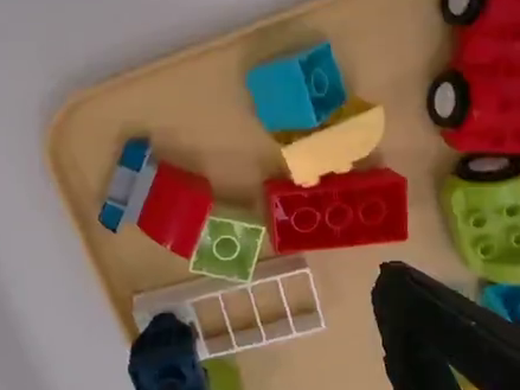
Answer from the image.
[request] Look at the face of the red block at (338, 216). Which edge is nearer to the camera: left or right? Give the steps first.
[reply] Normal (right, down, forward): x=0.18, y=0.33, z=-0.93
Result: Left.
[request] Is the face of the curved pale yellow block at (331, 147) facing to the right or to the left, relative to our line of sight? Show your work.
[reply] Normal (right, down, forward): x=0.19, y=0.36, z=-0.91
Result: Right.
